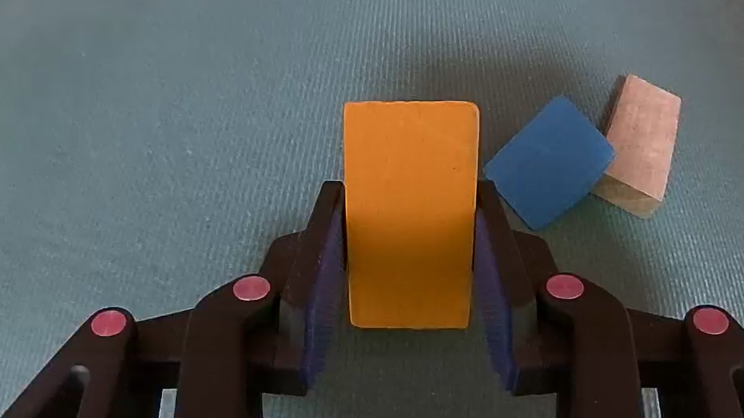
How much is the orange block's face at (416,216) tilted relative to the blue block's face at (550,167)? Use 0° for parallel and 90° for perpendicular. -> 36°.
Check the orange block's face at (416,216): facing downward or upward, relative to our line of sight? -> Downward.
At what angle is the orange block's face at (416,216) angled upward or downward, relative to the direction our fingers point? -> 10° upward.
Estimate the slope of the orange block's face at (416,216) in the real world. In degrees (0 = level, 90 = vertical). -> 52°.
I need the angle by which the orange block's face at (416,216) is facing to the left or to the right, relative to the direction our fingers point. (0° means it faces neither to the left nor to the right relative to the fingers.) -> 2° to the left.
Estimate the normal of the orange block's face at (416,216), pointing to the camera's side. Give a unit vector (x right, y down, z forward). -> (-0.10, 0.37, -0.92)
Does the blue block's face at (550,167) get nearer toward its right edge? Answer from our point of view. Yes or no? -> Yes.
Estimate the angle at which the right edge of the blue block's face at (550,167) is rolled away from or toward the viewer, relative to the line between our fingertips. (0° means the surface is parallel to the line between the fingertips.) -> 31° toward the viewer.
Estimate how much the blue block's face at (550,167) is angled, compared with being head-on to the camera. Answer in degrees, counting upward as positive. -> 5
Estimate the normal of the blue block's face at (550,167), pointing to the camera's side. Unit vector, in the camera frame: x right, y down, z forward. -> (-0.57, -0.03, -0.82)
